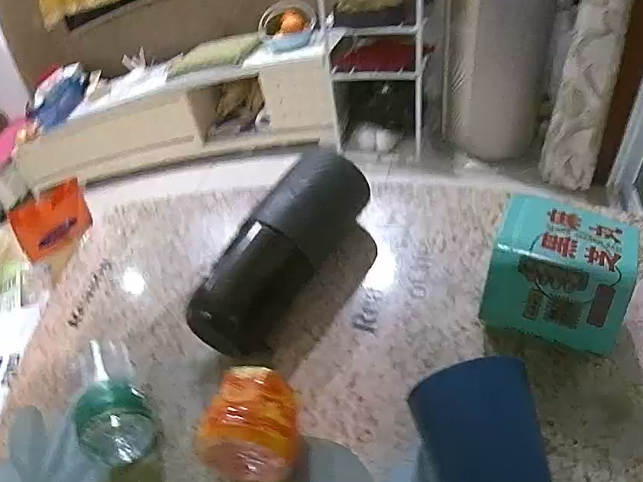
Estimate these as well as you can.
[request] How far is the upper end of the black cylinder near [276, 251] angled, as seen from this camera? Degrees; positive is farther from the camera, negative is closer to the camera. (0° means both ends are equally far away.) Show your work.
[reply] Ends: upper [350, 162]; lower [210, 346]
Axis, lower to upper (right, down, forward): [0.53, -0.72, 0.45]
Result: 24
